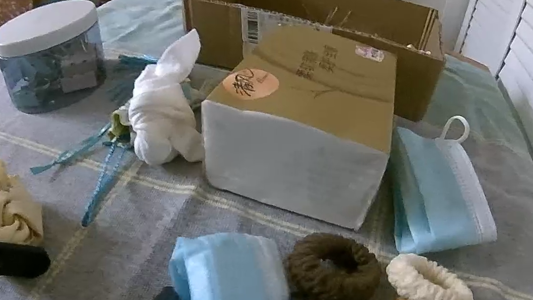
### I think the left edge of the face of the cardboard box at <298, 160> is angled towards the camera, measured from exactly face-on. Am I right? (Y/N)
N

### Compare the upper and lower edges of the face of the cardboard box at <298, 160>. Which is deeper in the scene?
the lower edge

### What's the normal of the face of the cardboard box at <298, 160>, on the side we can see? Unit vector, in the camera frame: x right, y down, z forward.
(-0.31, 0.54, -0.78)

